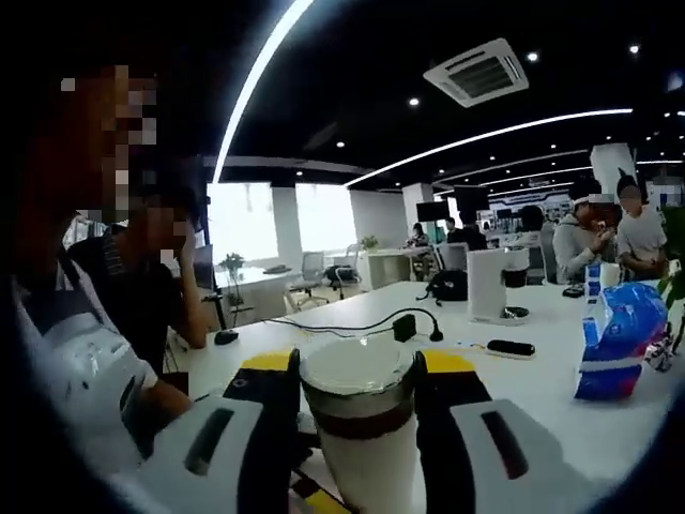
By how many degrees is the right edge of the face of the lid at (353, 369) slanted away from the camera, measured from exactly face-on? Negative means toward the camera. -5
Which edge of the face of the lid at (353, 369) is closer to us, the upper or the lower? lower
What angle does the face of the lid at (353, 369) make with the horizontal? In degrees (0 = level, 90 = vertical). 8 deg
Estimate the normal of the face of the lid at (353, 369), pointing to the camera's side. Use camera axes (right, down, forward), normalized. (-0.07, -0.98, -0.20)
